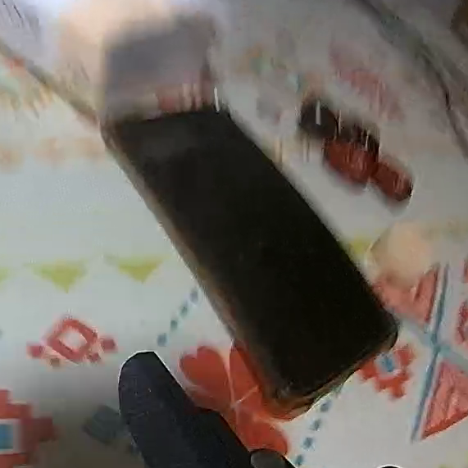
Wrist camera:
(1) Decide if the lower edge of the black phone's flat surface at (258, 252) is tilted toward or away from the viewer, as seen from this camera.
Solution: Toward the viewer.
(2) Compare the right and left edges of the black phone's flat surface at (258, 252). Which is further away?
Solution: The right edge.
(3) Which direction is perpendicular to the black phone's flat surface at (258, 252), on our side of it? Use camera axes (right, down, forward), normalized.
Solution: x=0.34, y=-0.62, z=-0.70
